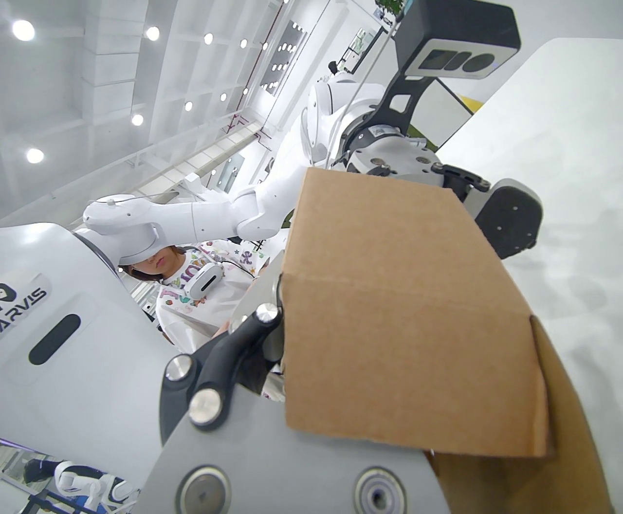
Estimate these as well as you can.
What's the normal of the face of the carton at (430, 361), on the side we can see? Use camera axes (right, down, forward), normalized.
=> x=-0.02, y=-0.35, z=-0.94
